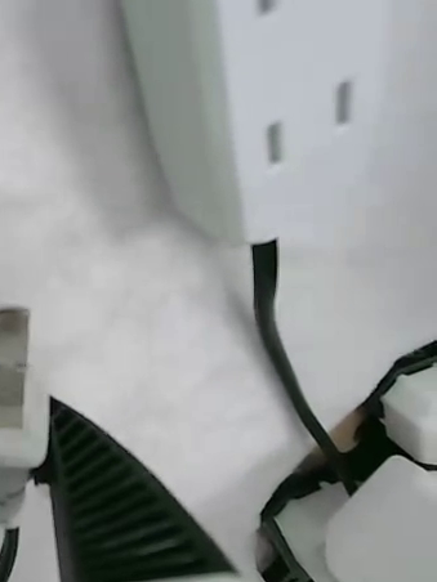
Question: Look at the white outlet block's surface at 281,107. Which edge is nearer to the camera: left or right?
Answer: left

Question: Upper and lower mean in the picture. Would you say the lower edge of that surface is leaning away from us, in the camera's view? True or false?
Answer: true

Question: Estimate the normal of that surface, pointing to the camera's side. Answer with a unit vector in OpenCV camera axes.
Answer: [0.57, 0.57, -0.59]

